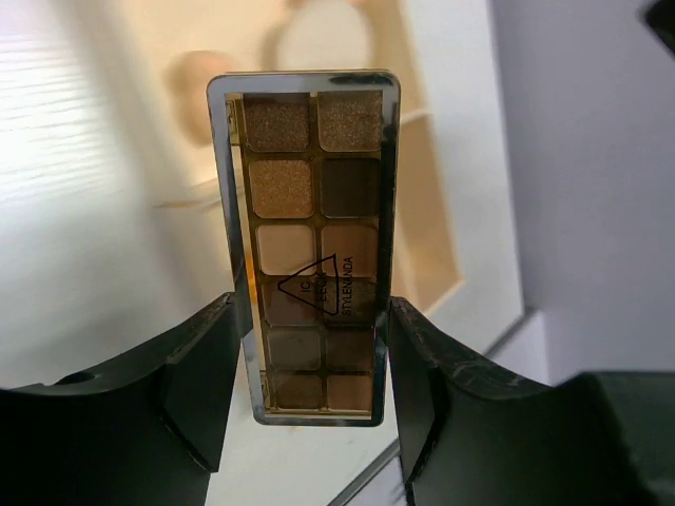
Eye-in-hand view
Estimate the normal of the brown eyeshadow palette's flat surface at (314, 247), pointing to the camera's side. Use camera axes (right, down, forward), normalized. (-0.02, 0.43, -0.90)
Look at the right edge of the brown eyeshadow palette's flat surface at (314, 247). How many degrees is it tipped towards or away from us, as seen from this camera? Towards us by 4°
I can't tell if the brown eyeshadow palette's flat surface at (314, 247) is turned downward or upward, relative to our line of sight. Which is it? Downward
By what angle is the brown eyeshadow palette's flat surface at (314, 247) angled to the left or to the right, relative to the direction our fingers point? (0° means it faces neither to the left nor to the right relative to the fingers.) To the left by 2°
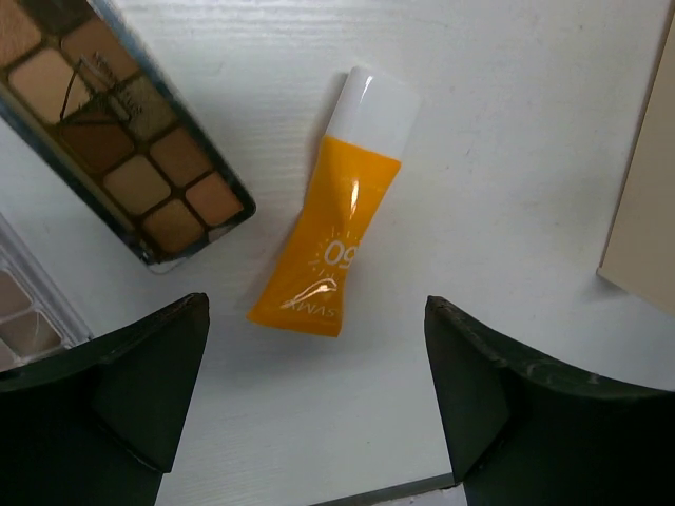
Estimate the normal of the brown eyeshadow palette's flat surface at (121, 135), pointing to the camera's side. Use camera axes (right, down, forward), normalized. (0.26, 0.41, -0.88)
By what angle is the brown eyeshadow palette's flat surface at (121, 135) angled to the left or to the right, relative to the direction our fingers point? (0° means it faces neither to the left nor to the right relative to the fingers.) To the right by 16°
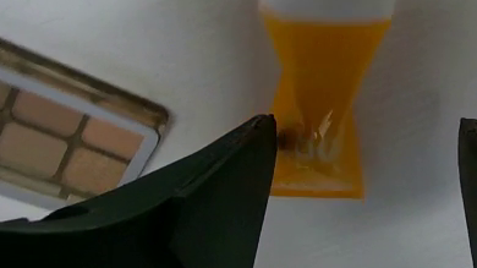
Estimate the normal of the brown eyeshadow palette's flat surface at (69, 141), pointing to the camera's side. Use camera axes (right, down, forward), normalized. (-0.12, 0.61, -0.79)
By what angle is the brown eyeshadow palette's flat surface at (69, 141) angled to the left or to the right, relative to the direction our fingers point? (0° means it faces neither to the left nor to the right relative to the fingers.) To the right by 8°
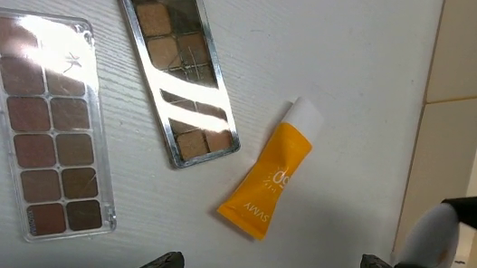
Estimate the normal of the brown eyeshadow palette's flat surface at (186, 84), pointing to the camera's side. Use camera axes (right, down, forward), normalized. (0.39, -0.04, -0.92)
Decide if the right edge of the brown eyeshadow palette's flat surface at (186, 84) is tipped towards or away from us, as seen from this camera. Away from us
